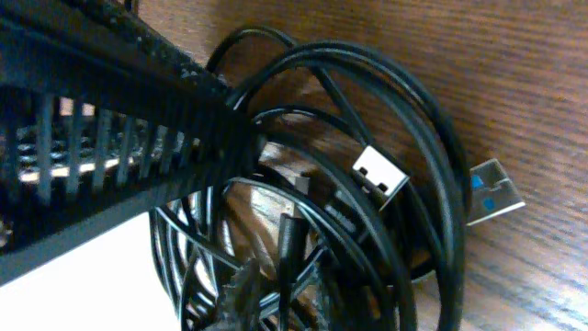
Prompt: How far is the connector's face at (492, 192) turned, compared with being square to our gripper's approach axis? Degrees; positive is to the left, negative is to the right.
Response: 27

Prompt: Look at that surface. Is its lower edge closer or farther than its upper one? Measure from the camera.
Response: farther

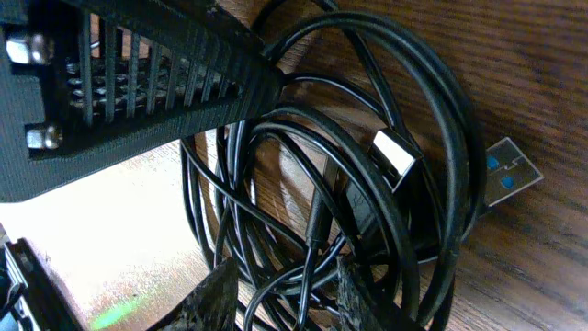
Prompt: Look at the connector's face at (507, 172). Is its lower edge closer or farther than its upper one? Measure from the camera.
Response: farther

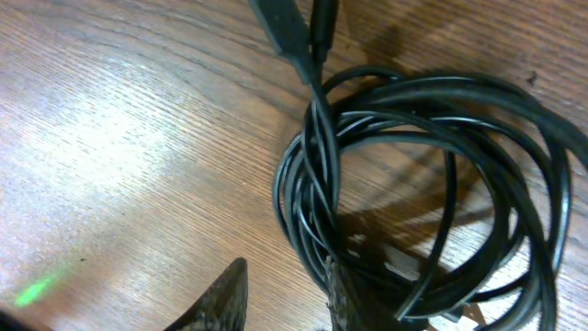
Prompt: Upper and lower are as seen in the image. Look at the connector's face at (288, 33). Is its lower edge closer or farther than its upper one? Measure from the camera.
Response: closer

